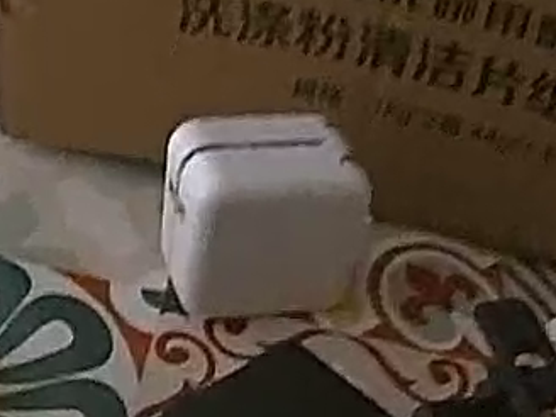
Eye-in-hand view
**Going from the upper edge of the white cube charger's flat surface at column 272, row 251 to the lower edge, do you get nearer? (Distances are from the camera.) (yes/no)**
no

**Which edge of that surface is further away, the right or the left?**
right

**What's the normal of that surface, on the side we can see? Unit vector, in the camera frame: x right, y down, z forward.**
x=0.27, y=0.65, z=-0.71

